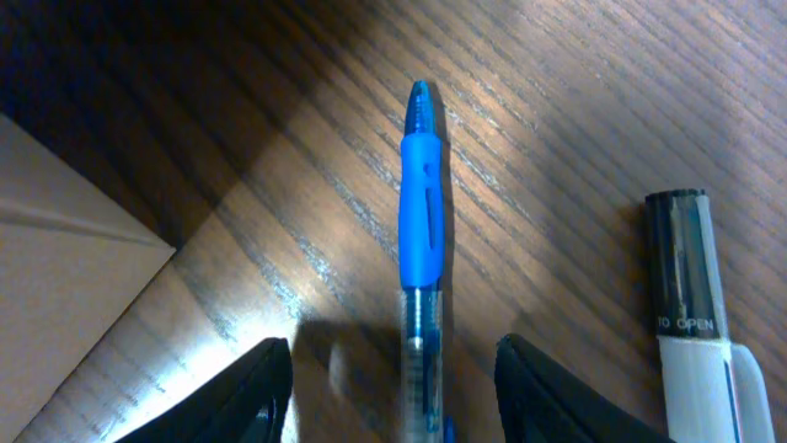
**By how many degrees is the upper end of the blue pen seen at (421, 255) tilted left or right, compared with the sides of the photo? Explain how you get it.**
Ends: upper (421, 81); lower (421, 441)
Result: 0°

